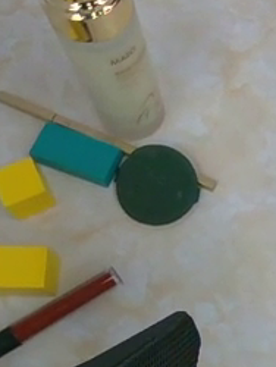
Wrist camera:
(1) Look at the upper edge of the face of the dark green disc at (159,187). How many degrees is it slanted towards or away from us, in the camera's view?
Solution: Away from us by 10 deg.
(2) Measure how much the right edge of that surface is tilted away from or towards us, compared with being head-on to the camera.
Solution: Towards us by 12 deg.
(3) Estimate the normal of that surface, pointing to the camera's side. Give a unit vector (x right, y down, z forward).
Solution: (-0.24, -0.17, -0.96)
